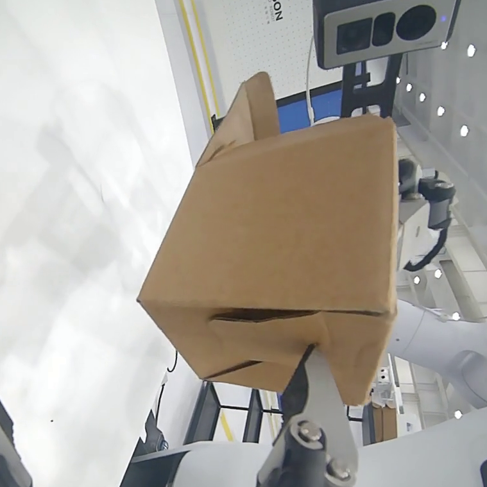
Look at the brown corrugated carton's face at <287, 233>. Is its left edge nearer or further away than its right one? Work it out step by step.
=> Normal (right, down, forward): x=-0.24, y=-0.66, z=-0.71
Result: Further away.
